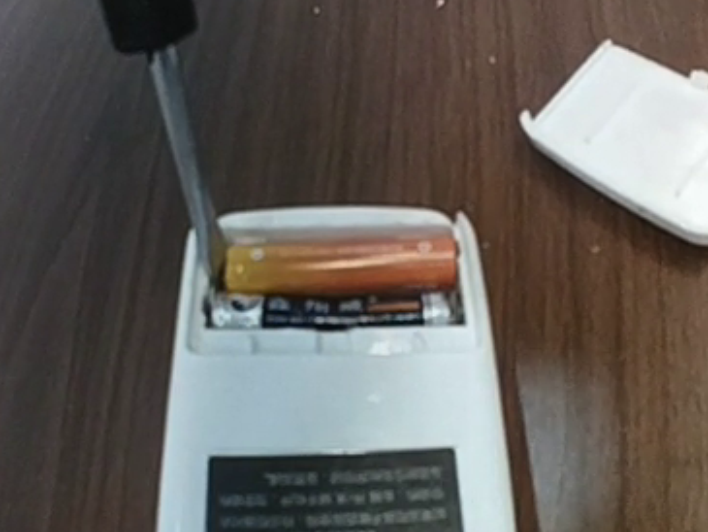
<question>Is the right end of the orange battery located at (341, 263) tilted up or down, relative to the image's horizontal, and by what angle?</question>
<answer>0 degrees</answer>
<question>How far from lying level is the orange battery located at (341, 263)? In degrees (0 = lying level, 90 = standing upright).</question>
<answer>25 degrees</answer>
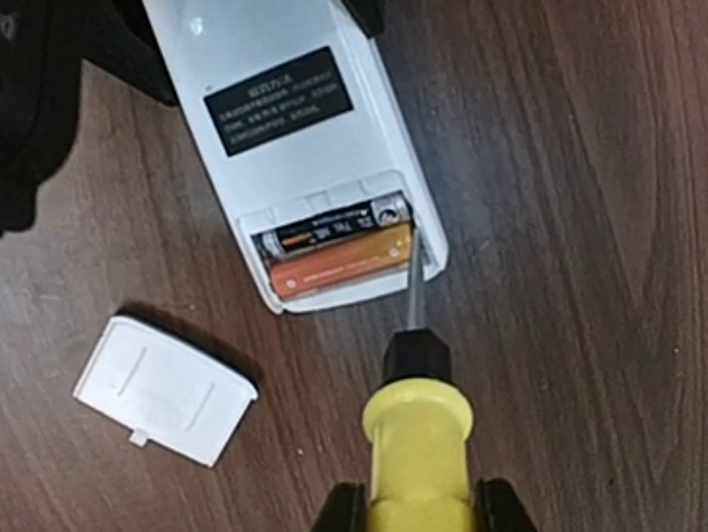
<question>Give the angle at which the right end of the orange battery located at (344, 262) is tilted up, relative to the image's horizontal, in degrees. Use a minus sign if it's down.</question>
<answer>16</answer>
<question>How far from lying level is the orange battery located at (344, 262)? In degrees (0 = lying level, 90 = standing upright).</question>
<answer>23 degrees</answer>
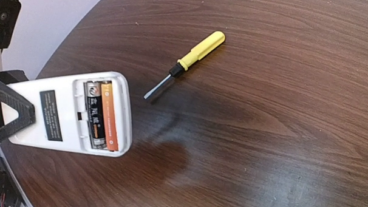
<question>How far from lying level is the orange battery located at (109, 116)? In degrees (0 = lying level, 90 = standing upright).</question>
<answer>38 degrees</answer>
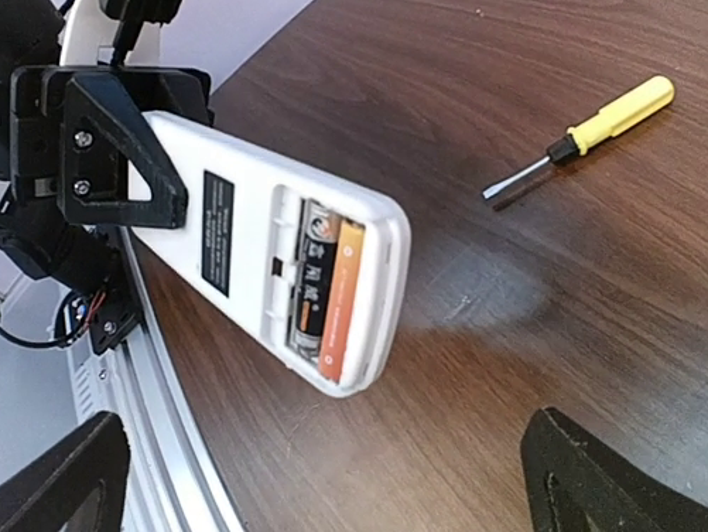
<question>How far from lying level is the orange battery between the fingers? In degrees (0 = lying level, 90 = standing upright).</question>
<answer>40 degrees</answer>
